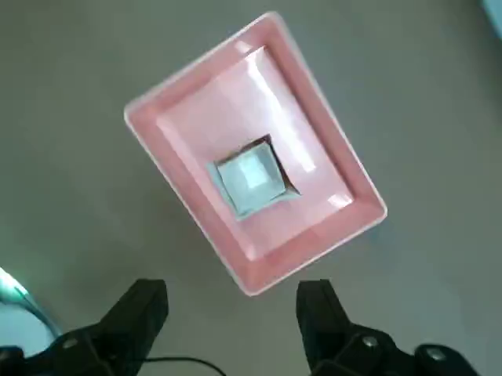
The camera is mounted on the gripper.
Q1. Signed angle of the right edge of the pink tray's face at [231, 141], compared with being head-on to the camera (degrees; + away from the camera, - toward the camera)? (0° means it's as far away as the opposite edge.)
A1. -4

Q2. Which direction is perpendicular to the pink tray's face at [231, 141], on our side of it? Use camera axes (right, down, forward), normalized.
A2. (0.00, 0.17, -0.99)

